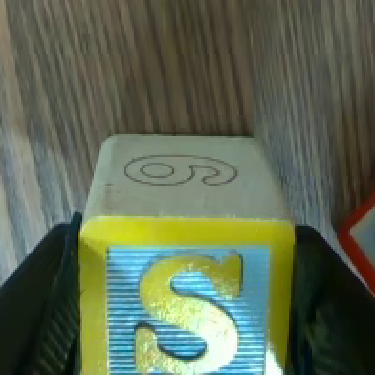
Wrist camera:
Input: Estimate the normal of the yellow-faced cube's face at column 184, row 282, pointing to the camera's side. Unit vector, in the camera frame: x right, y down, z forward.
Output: [0.05, 0.40, -0.91]
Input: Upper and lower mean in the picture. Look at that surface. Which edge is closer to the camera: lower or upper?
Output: upper
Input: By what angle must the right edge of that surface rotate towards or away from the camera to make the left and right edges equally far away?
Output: turn it towards the camera by 3°
